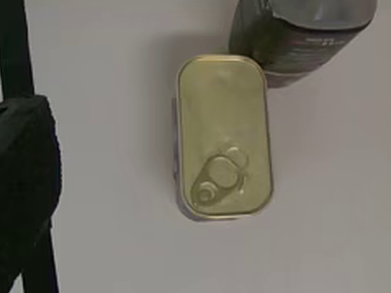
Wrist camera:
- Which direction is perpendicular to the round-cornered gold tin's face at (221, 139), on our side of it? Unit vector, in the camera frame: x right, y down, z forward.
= (0.13, -0.18, -0.97)
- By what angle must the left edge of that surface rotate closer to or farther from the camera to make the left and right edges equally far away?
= turn it 10 deg farther from the camera
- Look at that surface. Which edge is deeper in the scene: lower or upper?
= the upper edge
